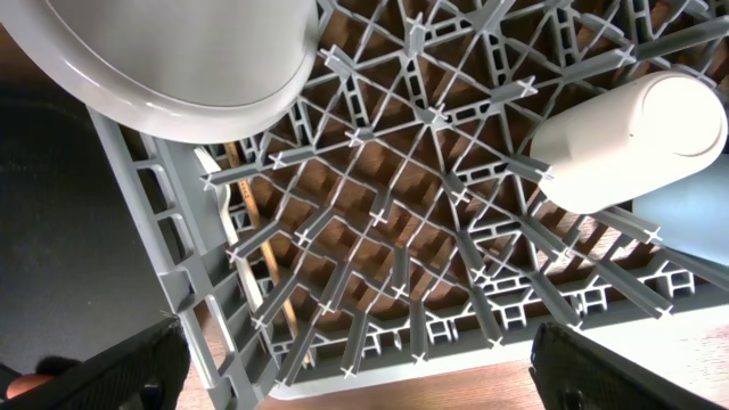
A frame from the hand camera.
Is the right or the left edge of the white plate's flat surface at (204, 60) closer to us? the left edge
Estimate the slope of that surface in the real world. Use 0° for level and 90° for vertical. 54°
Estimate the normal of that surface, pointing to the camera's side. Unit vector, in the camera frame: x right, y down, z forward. [0.70, -0.05, -0.72]
